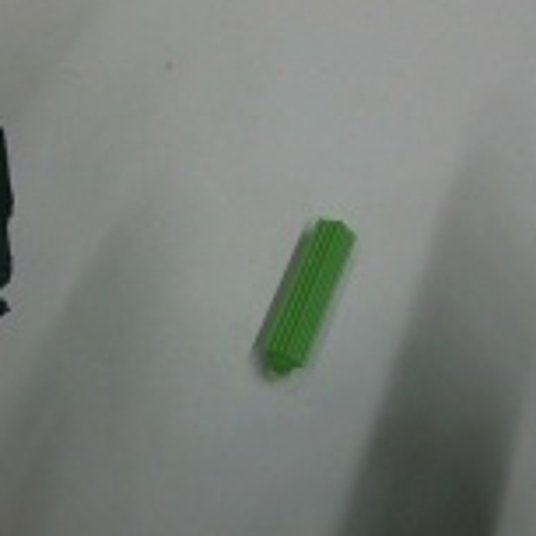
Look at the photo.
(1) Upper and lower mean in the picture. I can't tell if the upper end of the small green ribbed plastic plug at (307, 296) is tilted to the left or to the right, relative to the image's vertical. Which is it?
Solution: right
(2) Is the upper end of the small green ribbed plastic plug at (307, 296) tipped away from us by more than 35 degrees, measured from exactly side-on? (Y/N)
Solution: N
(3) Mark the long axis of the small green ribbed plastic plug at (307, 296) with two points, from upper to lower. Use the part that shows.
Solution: (337, 220) and (276, 375)
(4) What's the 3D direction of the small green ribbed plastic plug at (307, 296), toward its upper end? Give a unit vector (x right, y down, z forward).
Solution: [0.38, -0.83, 0.41]
